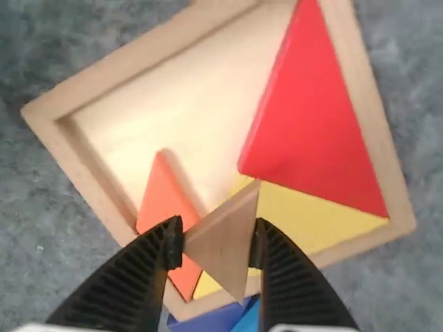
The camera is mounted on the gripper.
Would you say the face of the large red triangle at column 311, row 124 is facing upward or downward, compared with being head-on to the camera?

Down.

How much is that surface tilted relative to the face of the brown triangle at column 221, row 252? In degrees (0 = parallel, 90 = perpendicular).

22°.

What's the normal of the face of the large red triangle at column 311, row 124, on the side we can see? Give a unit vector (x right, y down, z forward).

[0.01, 0.33, -0.94]

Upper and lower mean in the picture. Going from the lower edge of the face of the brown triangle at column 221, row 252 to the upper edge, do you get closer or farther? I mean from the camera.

Closer.

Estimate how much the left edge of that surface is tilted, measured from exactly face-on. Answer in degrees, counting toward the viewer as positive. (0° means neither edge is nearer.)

-19

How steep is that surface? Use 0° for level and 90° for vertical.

25°.

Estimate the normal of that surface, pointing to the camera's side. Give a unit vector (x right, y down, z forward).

[-0.30, 0.12, -0.95]

